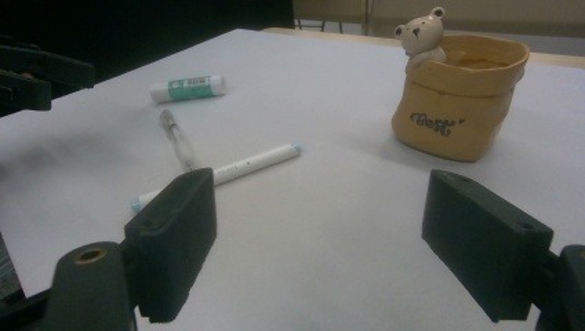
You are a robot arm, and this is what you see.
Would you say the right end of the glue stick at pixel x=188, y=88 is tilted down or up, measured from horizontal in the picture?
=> up
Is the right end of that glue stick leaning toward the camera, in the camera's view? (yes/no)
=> yes
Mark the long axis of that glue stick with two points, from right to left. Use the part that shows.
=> x=224, y=83 and x=150, y=94
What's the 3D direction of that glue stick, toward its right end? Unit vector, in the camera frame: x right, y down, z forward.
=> x=0.99, y=-0.11, z=-0.08
